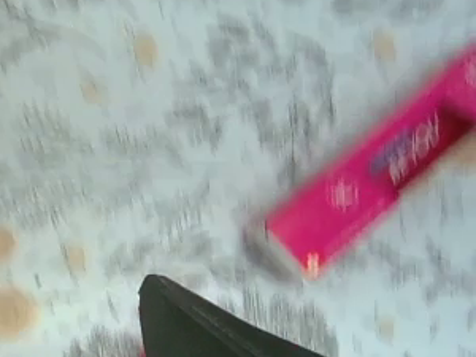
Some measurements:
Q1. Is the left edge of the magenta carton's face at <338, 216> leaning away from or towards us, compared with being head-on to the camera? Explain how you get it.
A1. Normal (right, down, forward): [0.33, -0.24, -0.91]
Result: towards us

